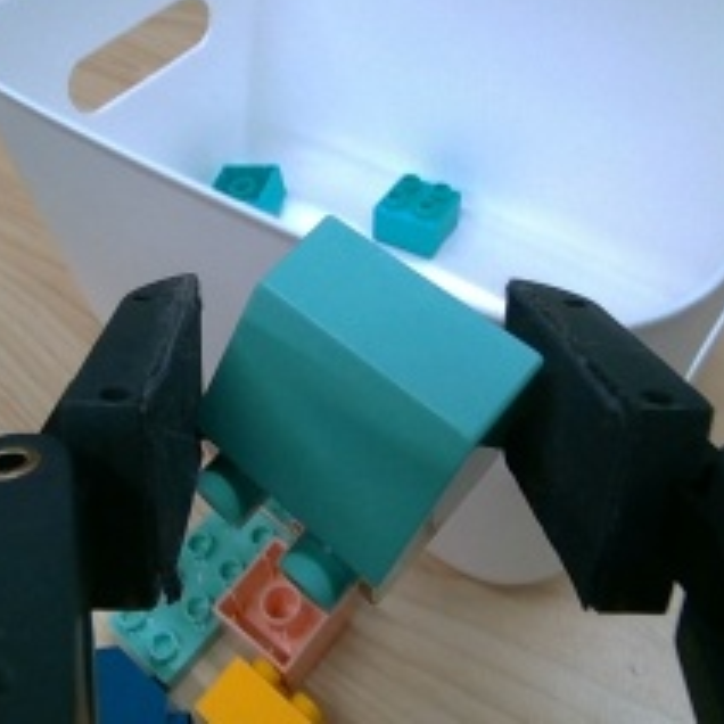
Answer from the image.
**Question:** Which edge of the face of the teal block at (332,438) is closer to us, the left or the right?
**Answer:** right

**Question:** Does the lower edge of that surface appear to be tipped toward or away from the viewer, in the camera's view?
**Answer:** away

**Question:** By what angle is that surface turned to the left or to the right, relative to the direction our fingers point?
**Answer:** left by 30°

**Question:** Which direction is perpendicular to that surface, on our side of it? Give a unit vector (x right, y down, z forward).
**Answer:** x=-0.42, y=0.27, z=-0.87

